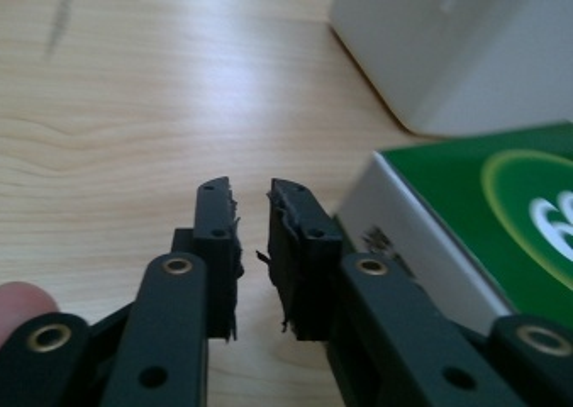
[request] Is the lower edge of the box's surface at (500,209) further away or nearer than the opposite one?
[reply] Nearer
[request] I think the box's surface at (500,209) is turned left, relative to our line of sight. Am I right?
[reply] No
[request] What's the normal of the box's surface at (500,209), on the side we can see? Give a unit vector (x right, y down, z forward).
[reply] (0.26, -0.64, -0.72)
